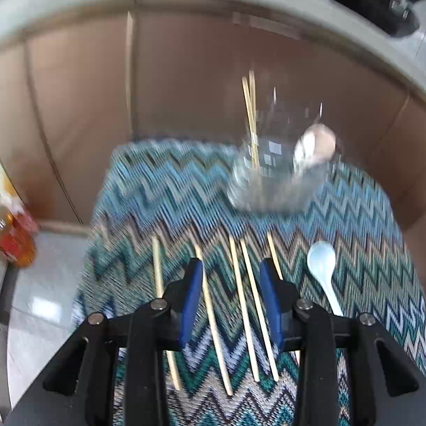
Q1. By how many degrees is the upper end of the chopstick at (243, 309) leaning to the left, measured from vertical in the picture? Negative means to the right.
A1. 10

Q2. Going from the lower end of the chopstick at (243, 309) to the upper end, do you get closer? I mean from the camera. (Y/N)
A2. N

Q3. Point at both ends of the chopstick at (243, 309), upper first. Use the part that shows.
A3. (230, 235) and (257, 381)

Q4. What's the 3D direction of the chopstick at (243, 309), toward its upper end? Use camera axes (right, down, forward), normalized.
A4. x=-0.10, y=-0.81, z=0.58

